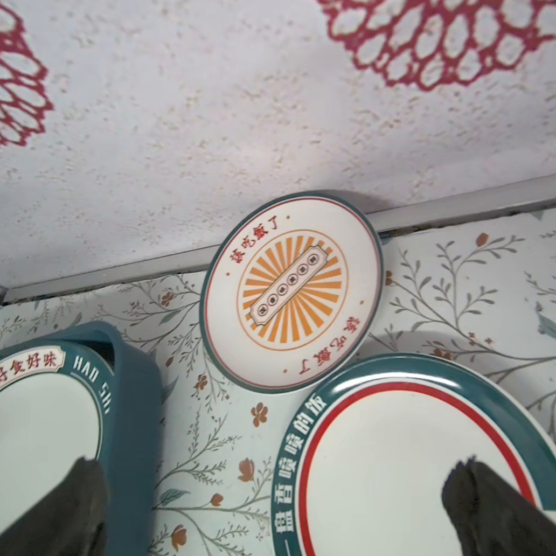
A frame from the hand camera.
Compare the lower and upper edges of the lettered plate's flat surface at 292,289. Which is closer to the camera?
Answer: Lower
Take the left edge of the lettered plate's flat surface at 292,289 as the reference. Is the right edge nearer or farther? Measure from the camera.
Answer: Nearer
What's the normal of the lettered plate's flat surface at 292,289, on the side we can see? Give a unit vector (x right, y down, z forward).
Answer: (-0.44, -0.40, -0.80)
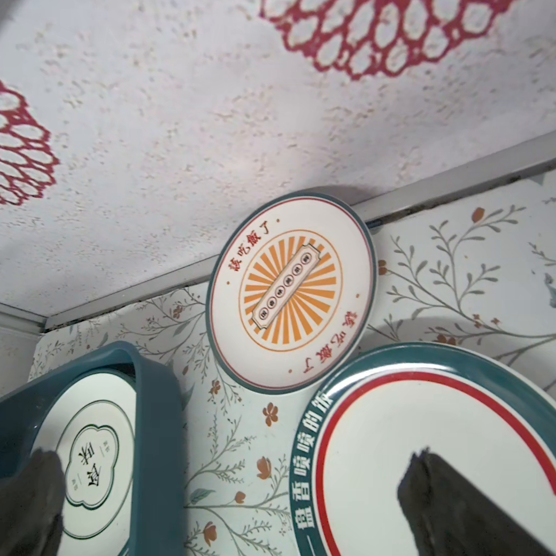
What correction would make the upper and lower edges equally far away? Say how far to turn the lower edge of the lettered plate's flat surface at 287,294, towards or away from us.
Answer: Turn it 20 degrees away from us
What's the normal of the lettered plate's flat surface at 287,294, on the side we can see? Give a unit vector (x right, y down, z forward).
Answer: (-0.53, -0.33, -0.78)
